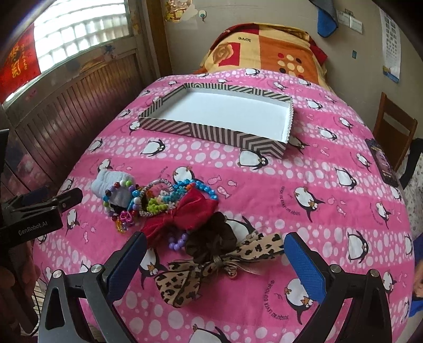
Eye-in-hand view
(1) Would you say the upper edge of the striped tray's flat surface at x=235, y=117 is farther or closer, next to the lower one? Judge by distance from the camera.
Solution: Farther.
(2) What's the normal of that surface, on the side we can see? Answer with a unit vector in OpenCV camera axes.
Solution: x=-0.08, y=-0.64, z=-0.76
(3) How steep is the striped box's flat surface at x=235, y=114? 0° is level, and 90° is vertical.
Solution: 1 degree.
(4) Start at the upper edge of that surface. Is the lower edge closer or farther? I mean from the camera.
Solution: Closer.
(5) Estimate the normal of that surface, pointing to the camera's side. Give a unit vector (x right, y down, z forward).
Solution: x=-0.08, y=-0.64, z=-0.76
